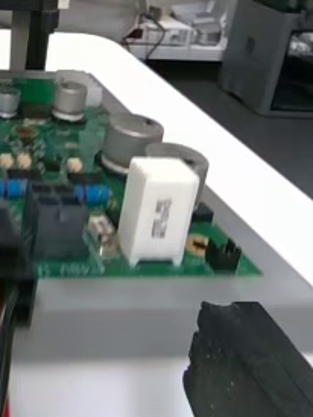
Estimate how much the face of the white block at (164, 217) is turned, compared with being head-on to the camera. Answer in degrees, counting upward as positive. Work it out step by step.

Normal (right, down, forward): [0.34, 0.47, -0.81]
Result: -31

